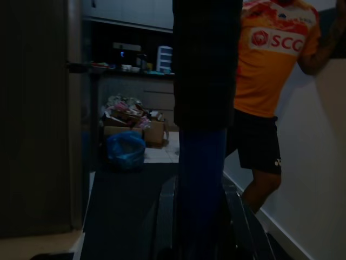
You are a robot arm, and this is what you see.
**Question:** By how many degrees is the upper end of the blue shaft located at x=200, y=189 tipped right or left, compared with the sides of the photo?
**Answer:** 3° right

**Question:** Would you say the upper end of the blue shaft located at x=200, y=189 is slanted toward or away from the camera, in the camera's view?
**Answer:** toward the camera

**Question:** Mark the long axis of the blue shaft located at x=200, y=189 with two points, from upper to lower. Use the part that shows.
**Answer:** x=203, y=128 and x=196, y=259

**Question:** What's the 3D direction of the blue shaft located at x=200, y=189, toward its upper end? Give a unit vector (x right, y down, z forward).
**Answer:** x=0.01, y=-0.96, z=-0.29

